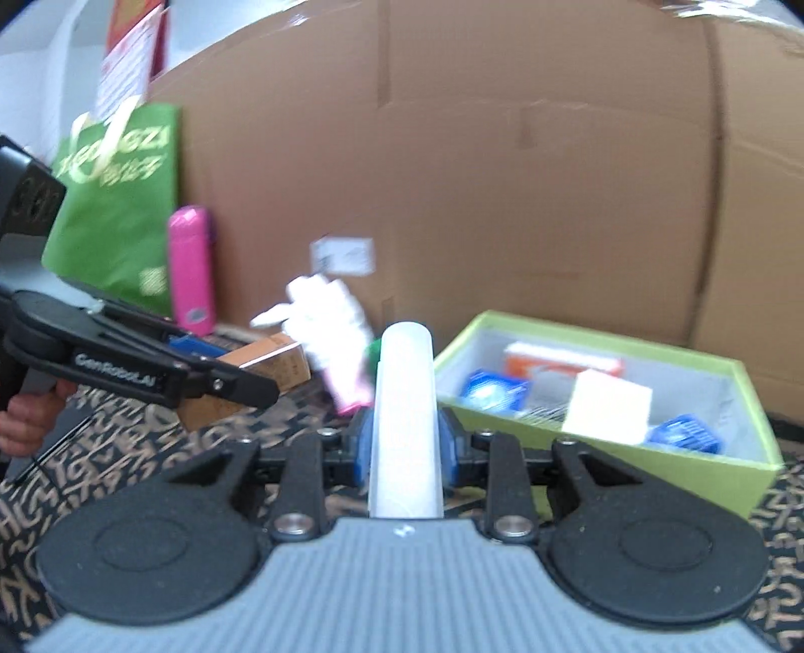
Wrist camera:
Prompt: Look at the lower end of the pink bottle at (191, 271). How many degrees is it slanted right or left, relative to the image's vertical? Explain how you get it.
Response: Ends: lower (198, 337); upper (188, 206)
Result: Right by 4°

